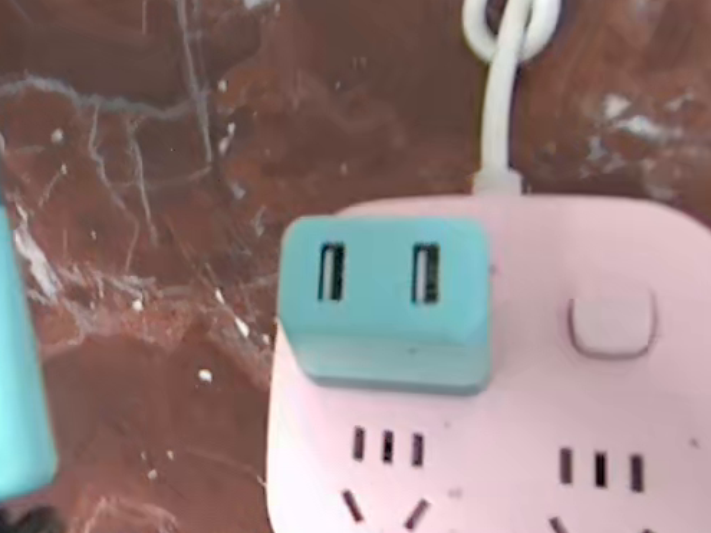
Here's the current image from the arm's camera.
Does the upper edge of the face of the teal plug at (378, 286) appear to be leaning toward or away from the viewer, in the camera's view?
Away from the viewer.
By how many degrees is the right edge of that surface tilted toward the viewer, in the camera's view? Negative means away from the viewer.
4
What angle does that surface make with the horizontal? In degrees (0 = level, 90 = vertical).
1°.
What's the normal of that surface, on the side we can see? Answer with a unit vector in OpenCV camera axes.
[-0.09, -0.34, -0.93]
